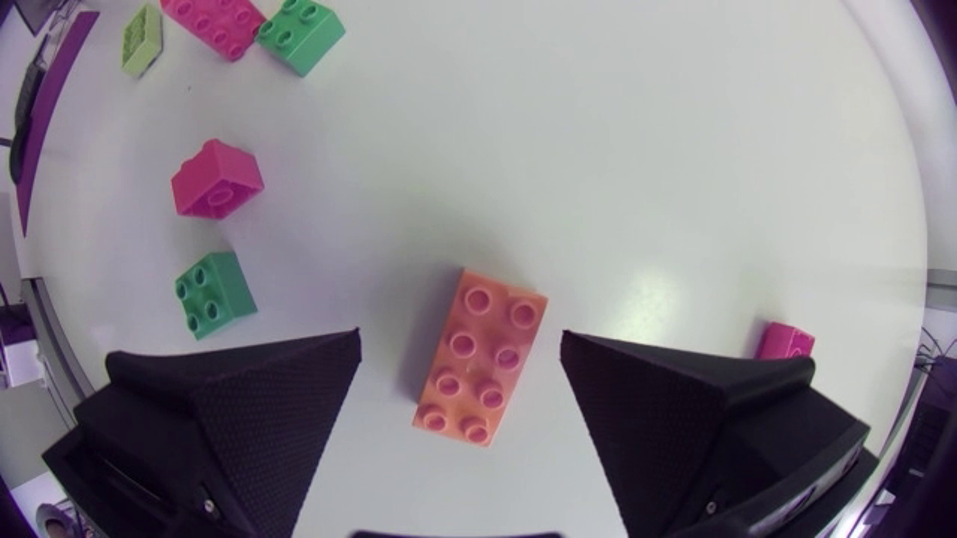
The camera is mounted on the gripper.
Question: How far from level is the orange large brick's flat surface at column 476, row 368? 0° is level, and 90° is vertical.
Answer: 2°

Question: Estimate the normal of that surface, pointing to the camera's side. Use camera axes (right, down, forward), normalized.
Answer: (-0.01, 0.07, -1.00)

